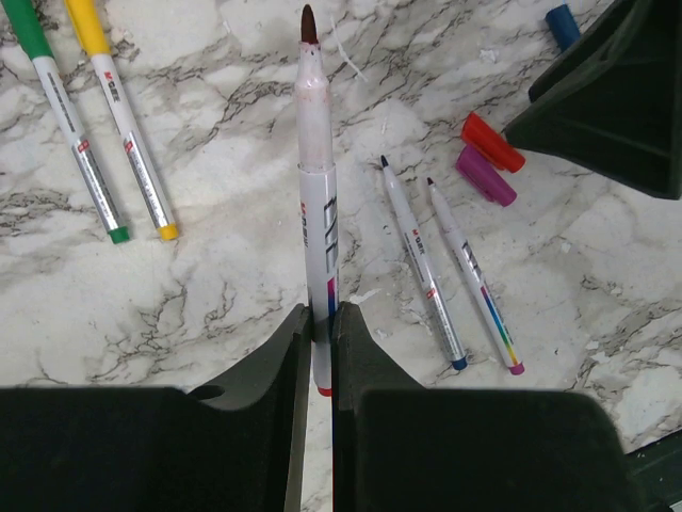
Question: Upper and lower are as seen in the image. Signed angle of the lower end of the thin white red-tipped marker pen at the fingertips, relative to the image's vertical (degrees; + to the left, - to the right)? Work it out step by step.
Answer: Ends: lower [327, 396]; upper [308, 5]
Result: -3

